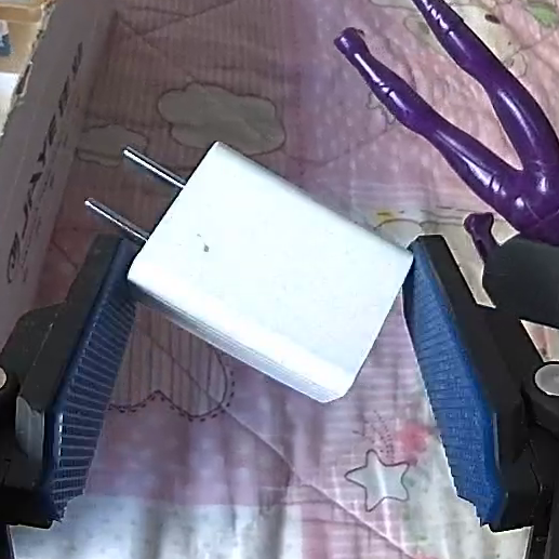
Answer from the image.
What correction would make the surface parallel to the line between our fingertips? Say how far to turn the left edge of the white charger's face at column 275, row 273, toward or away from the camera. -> turn it 6 degrees away from the camera
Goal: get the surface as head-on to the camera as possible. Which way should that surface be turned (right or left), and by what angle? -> turn it 7 degrees left
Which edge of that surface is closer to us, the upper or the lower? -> the lower edge
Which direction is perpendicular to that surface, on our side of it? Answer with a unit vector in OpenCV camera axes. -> (0.13, -0.19, -0.97)
